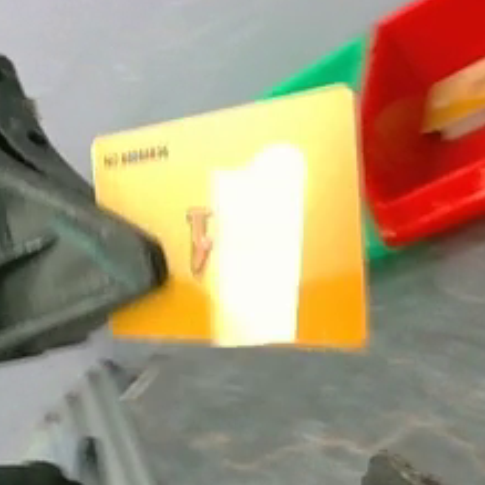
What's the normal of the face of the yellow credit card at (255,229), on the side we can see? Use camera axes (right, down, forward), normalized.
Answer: [-0.62, 0.04, -0.78]
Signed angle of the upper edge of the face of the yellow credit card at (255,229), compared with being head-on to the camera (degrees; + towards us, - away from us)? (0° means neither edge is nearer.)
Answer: 2
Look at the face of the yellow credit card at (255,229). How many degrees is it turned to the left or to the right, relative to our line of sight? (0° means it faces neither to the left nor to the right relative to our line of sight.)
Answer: Left by 38 deg.
